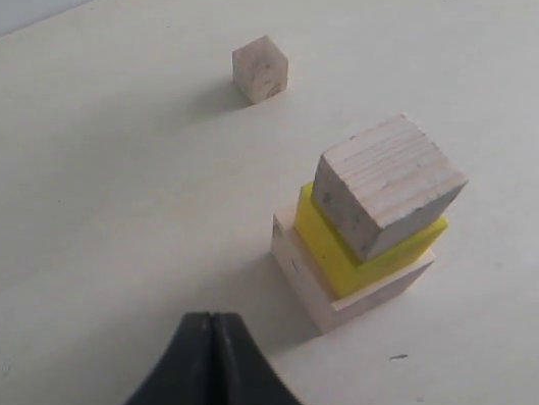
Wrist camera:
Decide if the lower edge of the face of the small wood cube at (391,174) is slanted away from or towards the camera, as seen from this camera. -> Towards
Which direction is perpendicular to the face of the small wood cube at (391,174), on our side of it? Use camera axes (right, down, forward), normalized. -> [0.02, -0.45, -0.89]
